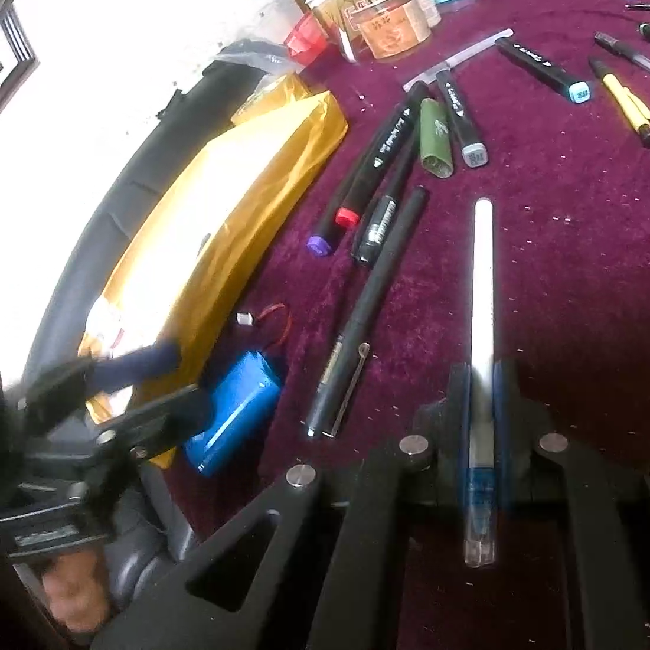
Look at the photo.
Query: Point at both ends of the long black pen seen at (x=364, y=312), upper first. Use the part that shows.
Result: (x=422, y=186) and (x=316, y=440)
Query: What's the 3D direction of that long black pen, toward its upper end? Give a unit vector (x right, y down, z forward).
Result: [0.40, -0.88, 0.25]
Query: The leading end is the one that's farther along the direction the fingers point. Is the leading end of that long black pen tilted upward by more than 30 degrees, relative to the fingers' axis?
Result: yes
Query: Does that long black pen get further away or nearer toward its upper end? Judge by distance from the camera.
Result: further away
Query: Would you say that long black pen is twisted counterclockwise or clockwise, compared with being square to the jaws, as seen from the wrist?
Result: CW
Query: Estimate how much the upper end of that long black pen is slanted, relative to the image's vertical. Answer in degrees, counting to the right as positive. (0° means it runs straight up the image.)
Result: 23
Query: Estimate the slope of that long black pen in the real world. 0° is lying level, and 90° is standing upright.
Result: 1 degree
